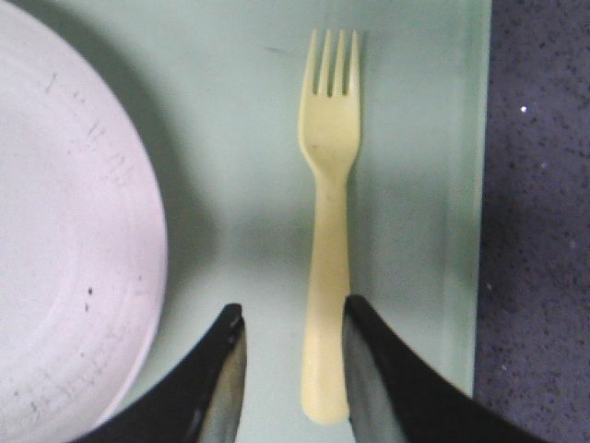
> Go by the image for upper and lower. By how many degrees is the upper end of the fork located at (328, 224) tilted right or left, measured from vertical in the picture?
2 degrees right
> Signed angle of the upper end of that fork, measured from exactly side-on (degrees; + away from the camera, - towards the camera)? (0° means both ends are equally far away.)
-1
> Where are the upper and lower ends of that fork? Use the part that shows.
(334, 29) and (323, 424)
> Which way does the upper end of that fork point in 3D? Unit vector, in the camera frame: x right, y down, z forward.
(0.03, -1.00, -0.02)
